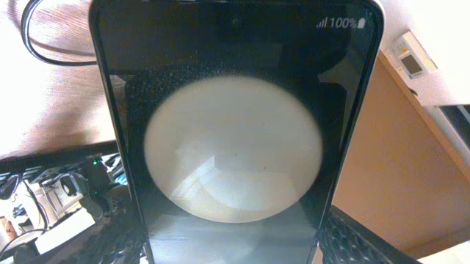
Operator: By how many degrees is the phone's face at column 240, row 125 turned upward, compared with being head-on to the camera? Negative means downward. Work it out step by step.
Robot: Normal (right, down, forward): [-0.01, 0.42, -0.91]
Result: -23
